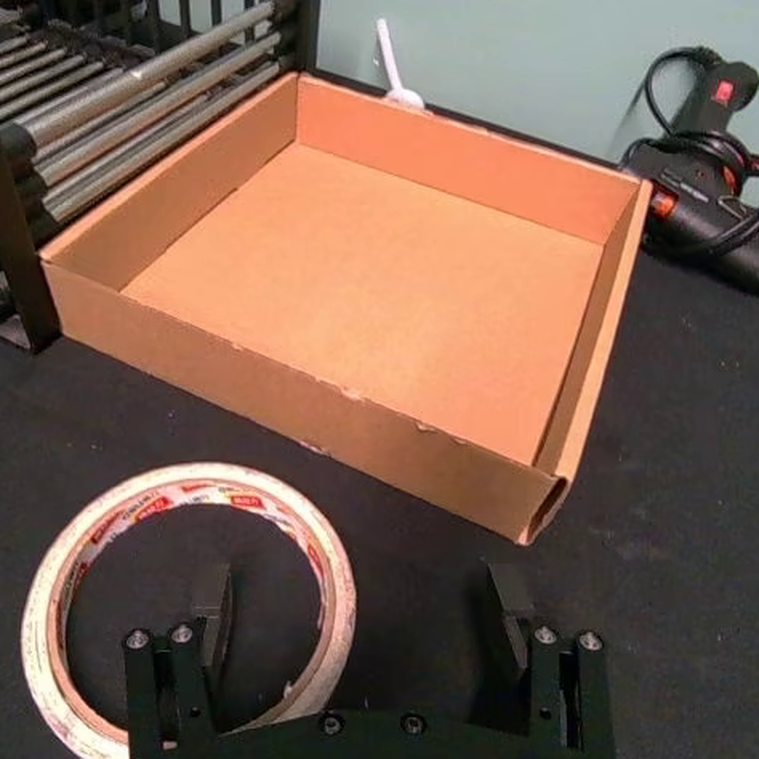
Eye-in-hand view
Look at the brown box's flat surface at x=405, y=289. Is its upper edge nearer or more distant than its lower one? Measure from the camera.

more distant

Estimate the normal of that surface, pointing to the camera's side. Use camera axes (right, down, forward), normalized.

(0.13, -0.67, -0.73)

